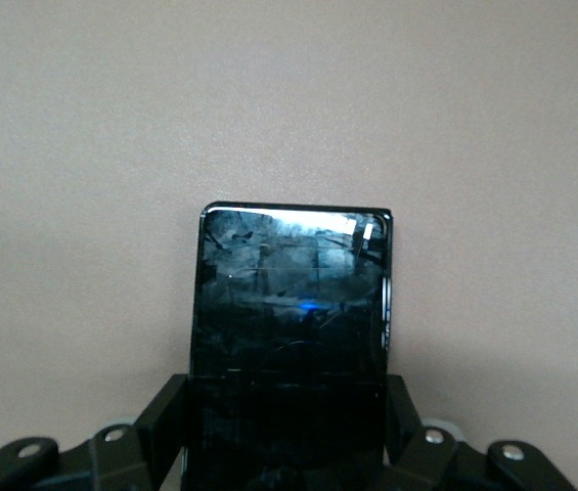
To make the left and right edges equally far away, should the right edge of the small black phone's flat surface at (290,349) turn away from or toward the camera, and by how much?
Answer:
Turn it away from the camera by 4°
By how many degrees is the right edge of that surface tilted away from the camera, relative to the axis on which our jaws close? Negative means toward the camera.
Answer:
0
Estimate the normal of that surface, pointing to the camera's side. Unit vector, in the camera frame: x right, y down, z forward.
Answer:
[-0.07, -0.08, -0.99]
